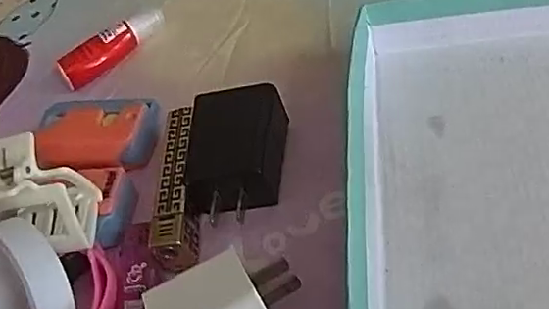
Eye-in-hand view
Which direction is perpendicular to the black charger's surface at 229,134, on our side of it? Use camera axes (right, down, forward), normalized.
(-0.29, -0.57, -0.77)
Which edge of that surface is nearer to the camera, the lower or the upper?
Lower
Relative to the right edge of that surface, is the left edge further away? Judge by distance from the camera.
Yes
